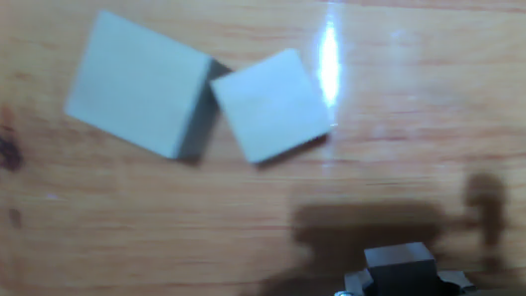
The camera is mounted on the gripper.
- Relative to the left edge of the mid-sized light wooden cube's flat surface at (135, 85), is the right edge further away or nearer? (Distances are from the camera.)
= nearer
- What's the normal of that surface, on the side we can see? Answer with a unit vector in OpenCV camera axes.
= (-0.16, 0.04, -0.99)
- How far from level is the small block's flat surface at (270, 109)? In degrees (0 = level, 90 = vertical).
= 0°
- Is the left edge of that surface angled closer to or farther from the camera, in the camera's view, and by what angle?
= farther by 7°
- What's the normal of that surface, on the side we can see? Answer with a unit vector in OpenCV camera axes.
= (-0.14, 0.02, -0.99)
